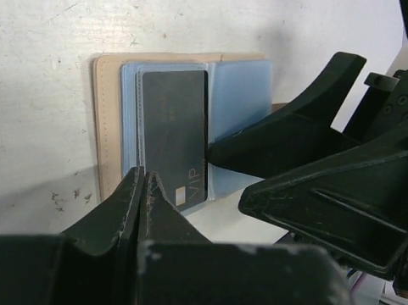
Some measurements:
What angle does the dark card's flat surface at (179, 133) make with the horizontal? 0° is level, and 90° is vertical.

2°

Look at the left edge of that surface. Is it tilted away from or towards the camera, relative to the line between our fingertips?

Towards

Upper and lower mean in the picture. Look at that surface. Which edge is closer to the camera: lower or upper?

Upper

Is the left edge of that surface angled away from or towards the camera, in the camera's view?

Towards

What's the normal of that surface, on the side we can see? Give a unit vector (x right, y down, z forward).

[0.77, 0.16, -0.62]

